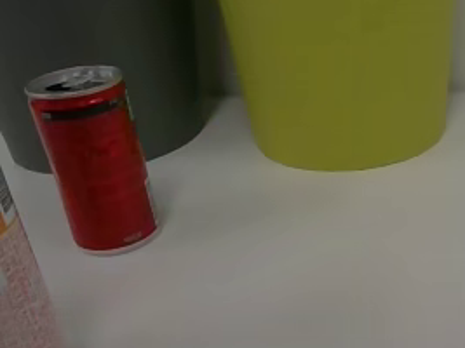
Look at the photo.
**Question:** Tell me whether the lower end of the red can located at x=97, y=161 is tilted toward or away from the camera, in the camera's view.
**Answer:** away

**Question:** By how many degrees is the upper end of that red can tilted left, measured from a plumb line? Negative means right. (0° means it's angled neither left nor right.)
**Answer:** -1

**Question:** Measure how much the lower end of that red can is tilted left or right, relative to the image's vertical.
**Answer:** right by 14 degrees

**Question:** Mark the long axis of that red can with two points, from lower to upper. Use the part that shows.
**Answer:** x=120, y=252 and x=73, y=67

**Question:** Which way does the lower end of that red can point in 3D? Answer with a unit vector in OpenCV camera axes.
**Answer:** (0.14, 0.91, 0.39)

